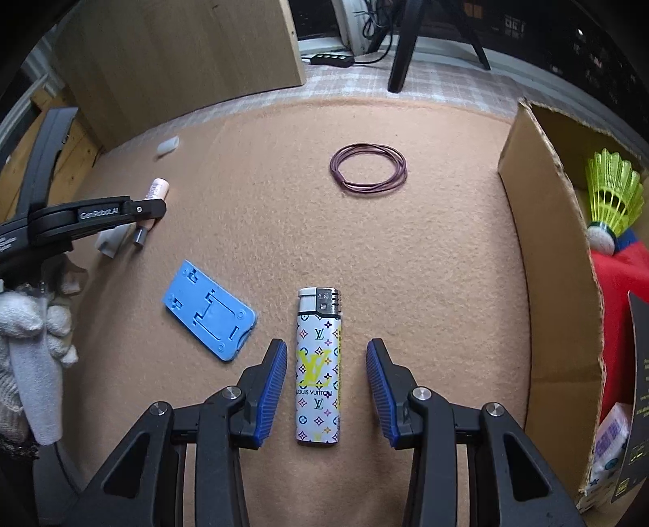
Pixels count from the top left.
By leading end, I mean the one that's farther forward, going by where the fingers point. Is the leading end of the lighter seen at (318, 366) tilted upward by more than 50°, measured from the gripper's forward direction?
Yes.
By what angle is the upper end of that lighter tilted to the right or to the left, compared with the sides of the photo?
0°.
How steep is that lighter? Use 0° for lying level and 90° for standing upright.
3°.
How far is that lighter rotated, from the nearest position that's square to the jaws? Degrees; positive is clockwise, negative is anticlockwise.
0
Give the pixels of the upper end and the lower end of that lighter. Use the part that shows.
(318, 287) and (318, 445)
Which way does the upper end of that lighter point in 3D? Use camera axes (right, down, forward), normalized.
[0.00, -0.93, 0.36]
